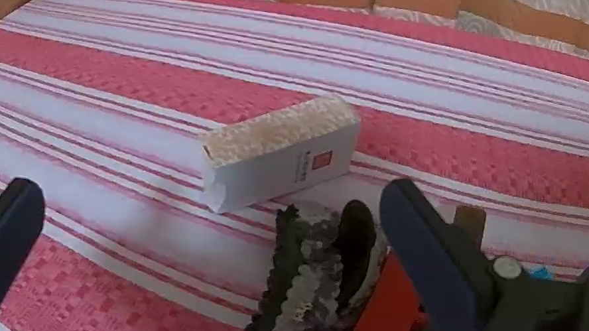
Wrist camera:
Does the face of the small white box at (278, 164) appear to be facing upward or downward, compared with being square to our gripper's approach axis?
down

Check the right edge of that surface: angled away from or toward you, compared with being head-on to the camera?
away

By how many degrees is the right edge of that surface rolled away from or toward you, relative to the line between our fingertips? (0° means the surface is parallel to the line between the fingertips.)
away by 18°

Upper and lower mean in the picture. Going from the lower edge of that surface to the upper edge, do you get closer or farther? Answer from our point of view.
closer

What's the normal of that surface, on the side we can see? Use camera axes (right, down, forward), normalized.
[0.45, 0.69, -0.57]

